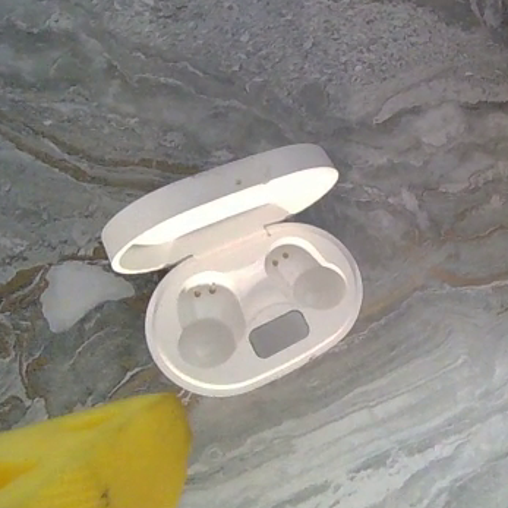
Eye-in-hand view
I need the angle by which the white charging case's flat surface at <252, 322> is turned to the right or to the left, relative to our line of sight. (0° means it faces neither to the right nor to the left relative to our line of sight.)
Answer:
4° right
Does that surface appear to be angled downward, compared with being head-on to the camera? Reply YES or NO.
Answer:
NO
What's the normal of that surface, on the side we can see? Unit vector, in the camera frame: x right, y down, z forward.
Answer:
[0.08, -0.29, -0.95]
